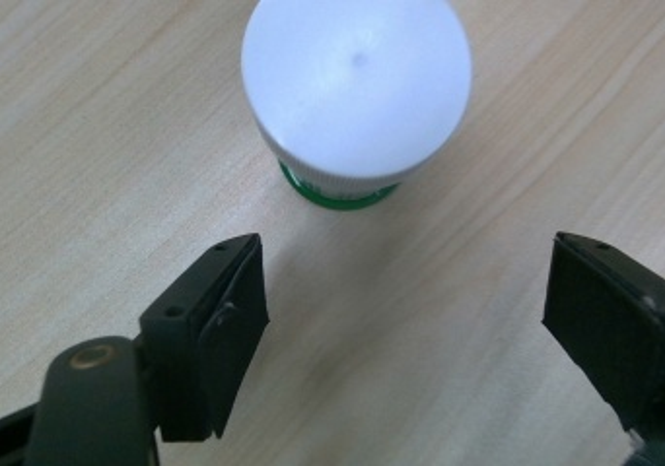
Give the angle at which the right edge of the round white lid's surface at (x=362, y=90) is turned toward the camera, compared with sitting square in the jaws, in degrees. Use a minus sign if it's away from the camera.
-6
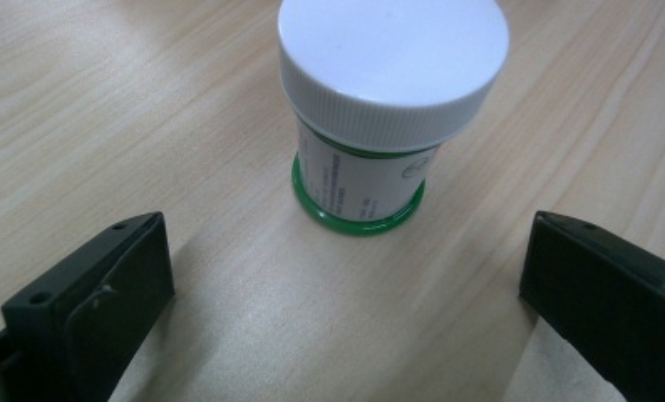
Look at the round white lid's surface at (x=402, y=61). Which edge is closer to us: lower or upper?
Lower
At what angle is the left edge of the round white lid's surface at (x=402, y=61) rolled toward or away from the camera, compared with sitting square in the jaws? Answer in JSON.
{"direction": "none", "degrees": 0}
